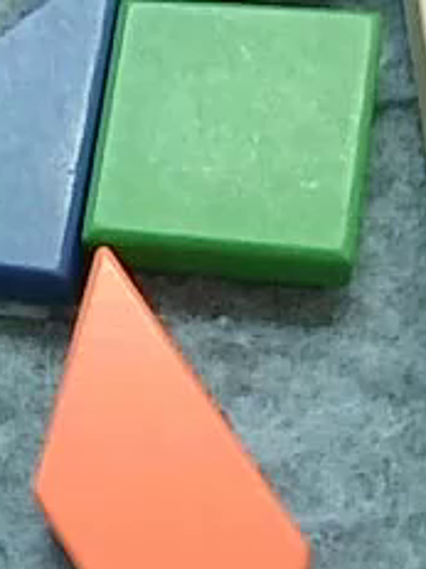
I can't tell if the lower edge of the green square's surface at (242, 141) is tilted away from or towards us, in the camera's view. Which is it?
towards us
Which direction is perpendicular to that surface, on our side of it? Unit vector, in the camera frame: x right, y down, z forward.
x=-0.01, y=-0.41, z=-0.91
